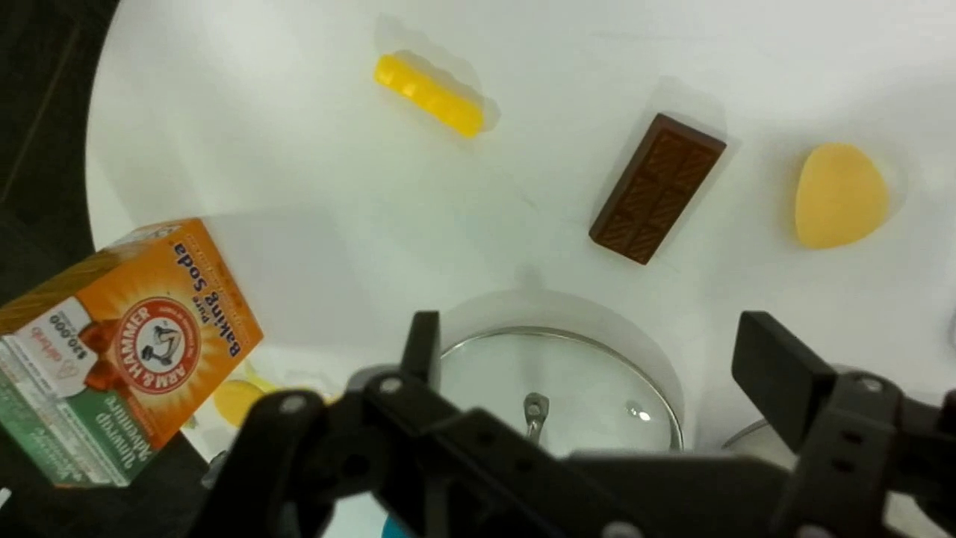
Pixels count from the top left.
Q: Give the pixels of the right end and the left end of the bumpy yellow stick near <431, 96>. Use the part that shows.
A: <481, 128> and <378, 61>
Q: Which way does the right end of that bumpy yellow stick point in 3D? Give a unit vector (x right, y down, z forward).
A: (0.85, 0.51, 0.16)
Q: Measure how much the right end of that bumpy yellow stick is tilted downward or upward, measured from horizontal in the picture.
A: 33 degrees down
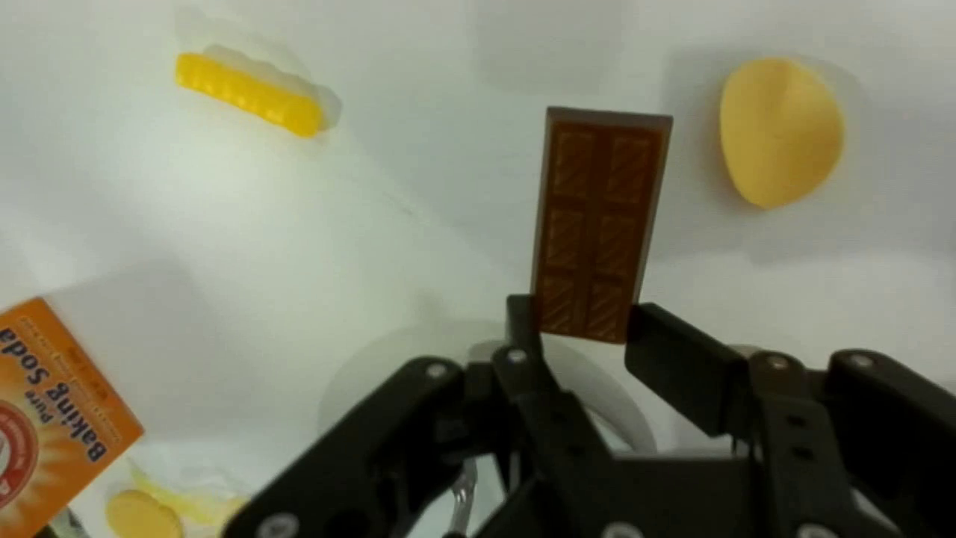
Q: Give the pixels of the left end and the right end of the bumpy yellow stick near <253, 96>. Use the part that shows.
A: <176, 63> and <321, 125>
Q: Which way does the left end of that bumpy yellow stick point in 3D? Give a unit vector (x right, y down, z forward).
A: (-0.92, -0.39, -0.04)
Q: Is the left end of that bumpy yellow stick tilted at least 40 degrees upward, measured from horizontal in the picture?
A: no
